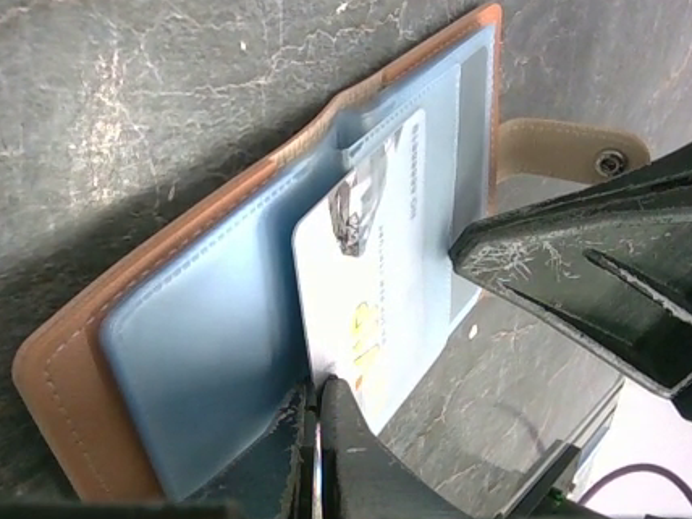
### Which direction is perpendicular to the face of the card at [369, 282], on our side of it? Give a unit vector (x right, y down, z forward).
[0.85, 0.25, -0.47]

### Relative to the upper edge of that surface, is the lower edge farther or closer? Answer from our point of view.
farther

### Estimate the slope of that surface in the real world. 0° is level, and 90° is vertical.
4 degrees

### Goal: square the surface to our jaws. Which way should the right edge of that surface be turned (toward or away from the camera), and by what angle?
turn it 56 degrees toward the camera

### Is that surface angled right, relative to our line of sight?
yes

